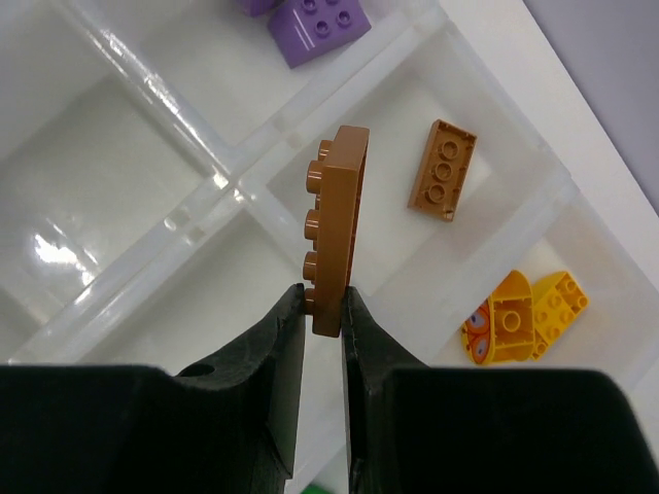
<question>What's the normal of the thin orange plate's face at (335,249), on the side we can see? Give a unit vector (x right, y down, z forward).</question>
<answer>x=-0.13, y=0.57, z=-0.81</answer>
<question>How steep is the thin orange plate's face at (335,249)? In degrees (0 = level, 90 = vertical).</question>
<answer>37 degrees.</answer>
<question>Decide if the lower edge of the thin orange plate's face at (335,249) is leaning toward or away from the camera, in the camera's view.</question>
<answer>Away.</answer>
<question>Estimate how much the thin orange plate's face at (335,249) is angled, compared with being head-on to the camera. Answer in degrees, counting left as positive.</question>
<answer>9</answer>
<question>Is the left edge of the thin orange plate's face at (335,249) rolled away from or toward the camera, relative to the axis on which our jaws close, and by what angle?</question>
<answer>6 degrees away.</answer>
